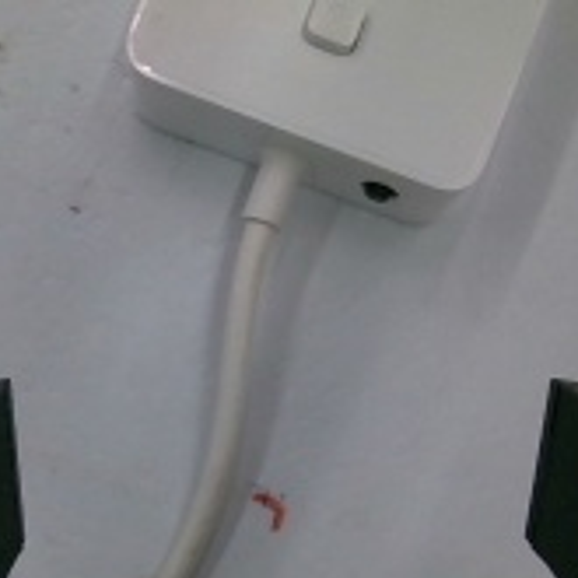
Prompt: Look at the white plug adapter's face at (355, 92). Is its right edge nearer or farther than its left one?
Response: farther

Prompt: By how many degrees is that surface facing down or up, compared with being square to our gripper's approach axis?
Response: up by 17°

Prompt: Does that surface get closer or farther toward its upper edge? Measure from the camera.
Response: farther

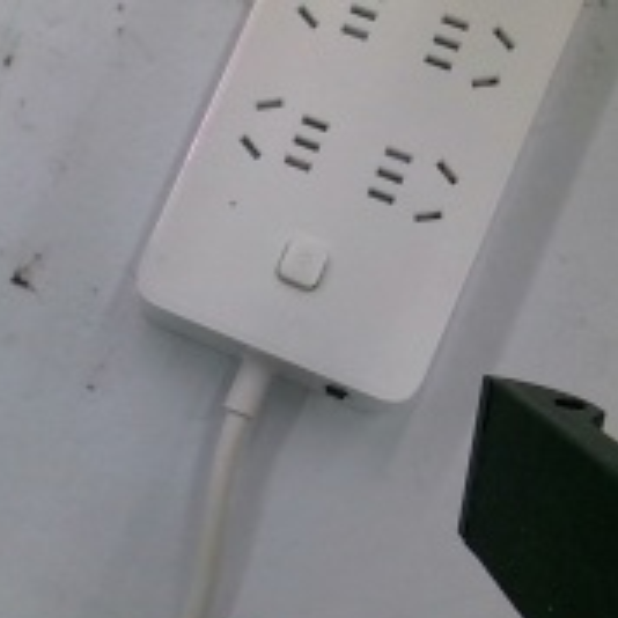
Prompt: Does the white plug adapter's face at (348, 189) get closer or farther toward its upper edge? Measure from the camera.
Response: farther

